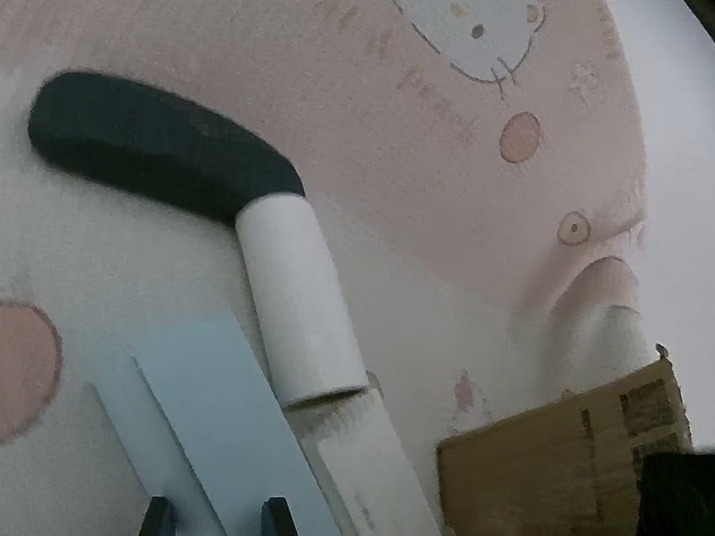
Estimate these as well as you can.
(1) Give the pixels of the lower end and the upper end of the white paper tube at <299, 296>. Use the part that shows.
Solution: <320, 401> and <272, 193>
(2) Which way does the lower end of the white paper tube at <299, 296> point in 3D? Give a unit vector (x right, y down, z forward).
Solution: [0.24, 0.88, -0.40]
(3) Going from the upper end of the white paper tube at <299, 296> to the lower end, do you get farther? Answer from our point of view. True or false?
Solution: false
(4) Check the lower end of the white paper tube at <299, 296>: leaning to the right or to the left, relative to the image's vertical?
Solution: right
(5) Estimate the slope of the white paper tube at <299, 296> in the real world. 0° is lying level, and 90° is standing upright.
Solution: 3 deg
